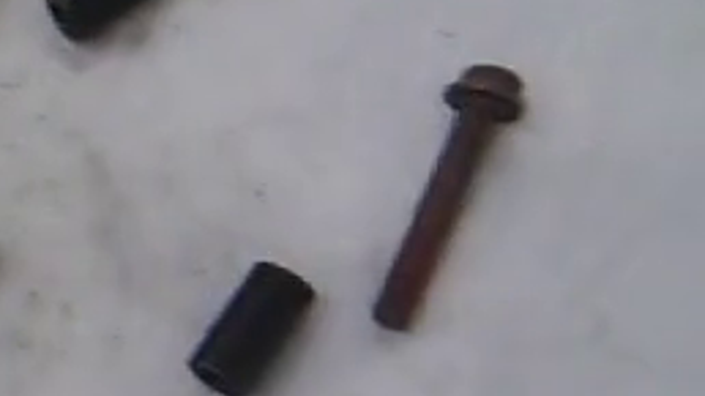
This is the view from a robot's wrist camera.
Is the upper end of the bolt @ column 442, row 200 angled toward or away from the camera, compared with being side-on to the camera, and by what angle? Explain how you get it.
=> Ends: upper column 500, row 67; lower column 387, row 328
Axis, lower to upper (right, down, forward): (0.36, -0.88, 0.31)
Result: 19° away
